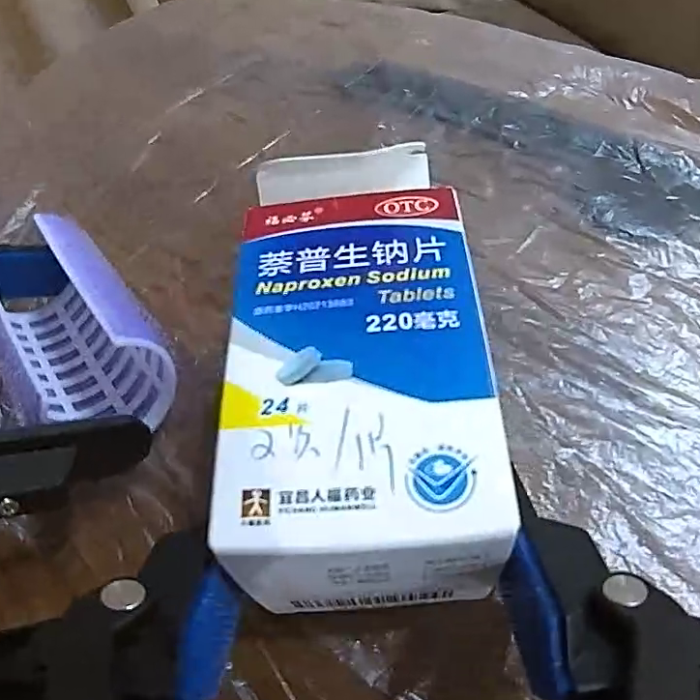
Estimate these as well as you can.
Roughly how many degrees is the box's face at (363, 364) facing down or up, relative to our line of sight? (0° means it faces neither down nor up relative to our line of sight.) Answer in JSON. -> {"direction": "up", "degrees": 31}
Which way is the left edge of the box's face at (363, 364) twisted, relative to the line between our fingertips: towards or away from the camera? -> Away.
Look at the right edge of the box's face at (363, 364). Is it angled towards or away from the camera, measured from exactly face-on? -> Towards.
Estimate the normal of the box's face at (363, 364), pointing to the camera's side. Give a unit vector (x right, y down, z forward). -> x=-0.18, y=-0.53, z=-0.83
